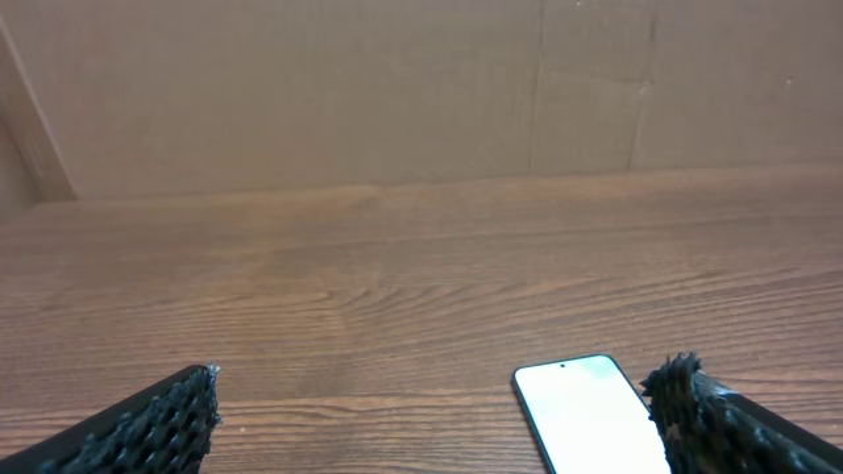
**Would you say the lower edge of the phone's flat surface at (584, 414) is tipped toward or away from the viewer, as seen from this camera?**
toward

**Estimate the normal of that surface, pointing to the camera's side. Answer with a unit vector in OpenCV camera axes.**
[-0.06, -0.85, -0.52]

